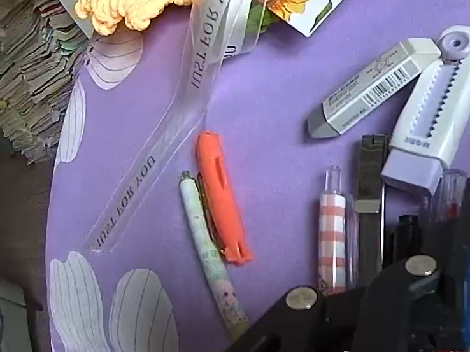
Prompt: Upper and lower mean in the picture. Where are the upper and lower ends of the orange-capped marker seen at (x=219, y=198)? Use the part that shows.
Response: (x=205, y=131) and (x=239, y=264)

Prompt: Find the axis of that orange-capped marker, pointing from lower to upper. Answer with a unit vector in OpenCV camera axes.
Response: x=-0.22, y=-0.84, z=0.49

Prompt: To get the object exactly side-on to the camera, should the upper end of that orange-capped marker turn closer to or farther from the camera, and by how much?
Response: Turn it 28 deg closer to the camera

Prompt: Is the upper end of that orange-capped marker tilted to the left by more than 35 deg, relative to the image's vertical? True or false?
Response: False

